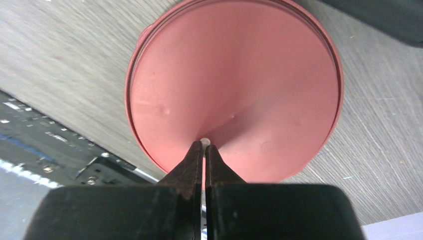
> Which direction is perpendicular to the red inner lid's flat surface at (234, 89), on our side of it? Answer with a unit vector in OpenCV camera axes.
(-0.02, 0.44, -0.90)
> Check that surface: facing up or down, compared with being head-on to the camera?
Down
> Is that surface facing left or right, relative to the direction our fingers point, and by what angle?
2° left
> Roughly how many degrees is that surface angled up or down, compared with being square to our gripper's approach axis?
23° up
